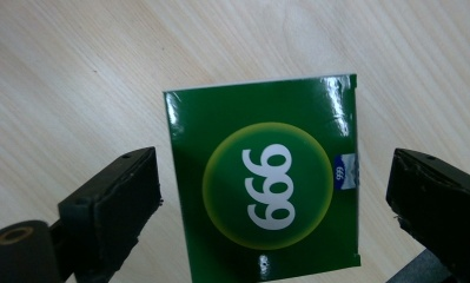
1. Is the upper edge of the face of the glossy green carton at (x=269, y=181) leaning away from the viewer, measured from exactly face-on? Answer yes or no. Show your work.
Normal (right, down, forward): (0.04, 0.16, -0.99)
Result: No.
